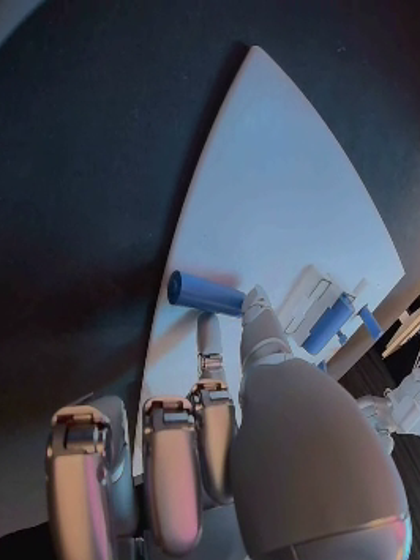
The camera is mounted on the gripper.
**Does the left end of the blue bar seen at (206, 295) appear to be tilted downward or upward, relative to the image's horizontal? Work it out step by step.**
Ends: left (167, 286); right (243, 304)
Result: up

